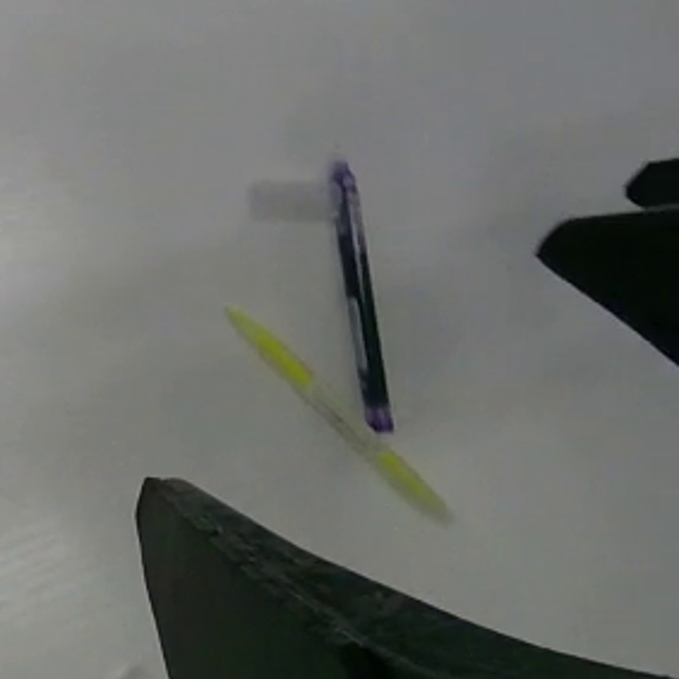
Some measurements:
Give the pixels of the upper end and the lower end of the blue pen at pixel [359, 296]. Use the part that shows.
[338, 159] and [380, 431]

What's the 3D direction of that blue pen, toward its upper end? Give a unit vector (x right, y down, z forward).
[-0.15, -0.99, -0.02]

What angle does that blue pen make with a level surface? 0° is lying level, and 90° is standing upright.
1°.

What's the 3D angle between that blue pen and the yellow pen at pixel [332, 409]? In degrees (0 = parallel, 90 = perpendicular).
44°.

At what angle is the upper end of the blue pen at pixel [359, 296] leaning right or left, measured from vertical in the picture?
Left by 9°.

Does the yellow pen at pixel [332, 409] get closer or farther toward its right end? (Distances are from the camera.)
Farther.

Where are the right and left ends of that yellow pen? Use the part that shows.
[446, 520] and [227, 307]

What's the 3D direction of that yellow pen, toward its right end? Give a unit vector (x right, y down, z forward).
[0.57, 0.63, 0.53]

